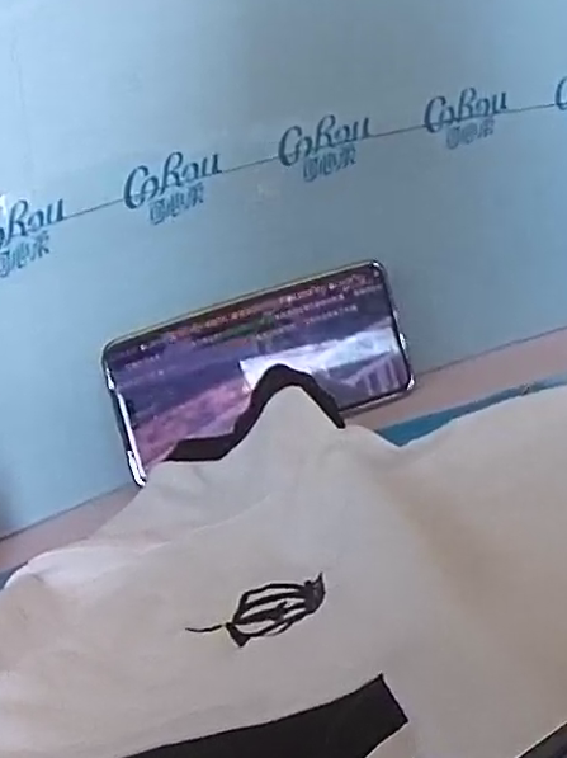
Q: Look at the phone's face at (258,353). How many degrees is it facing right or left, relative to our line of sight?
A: 6° right.
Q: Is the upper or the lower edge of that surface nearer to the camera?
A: Lower.
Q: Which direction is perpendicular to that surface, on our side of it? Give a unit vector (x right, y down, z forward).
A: (0.12, -0.18, -0.98)
